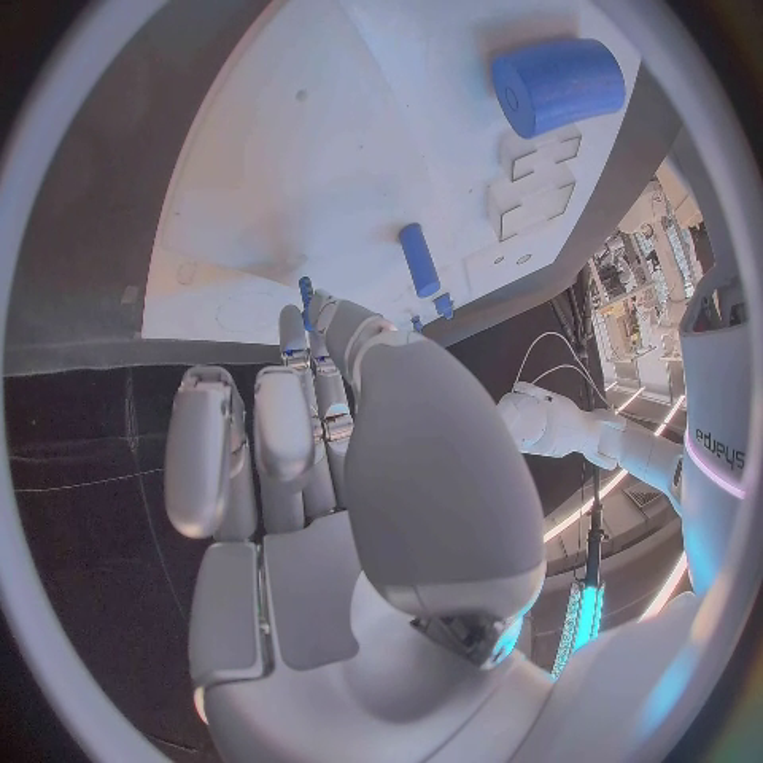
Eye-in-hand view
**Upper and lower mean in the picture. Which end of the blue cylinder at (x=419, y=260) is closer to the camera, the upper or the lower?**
The lower end.

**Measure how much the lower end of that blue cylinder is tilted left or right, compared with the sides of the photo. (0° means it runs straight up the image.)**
Right by 20 degrees.

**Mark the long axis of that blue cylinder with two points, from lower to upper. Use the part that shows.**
(x=431, y=295) and (x=407, y=226)

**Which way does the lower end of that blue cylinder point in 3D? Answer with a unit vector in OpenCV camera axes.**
x=0.27, y=0.95, z=-0.18

